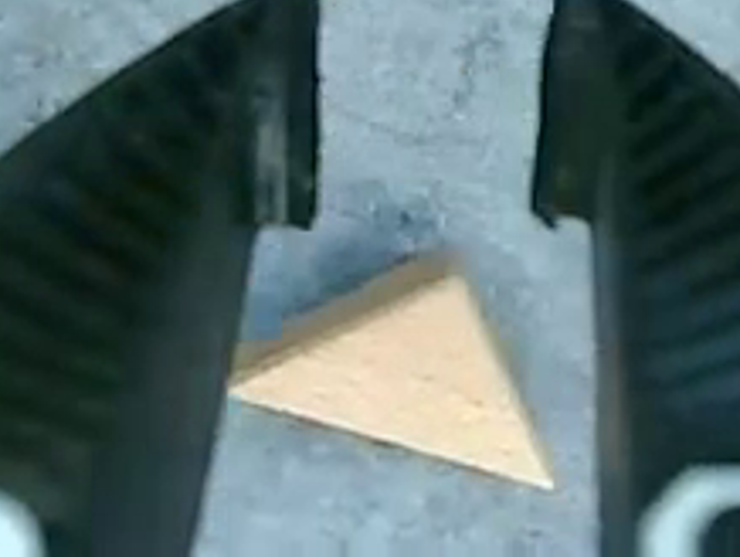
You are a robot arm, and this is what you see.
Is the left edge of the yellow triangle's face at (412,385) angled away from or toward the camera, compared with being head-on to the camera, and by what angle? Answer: toward by 8 degrees
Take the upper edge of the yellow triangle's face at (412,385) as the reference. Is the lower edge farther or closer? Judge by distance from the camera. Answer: farther
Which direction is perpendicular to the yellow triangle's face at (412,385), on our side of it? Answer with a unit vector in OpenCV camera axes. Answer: x=0.09, y=0.50, z=-0.86
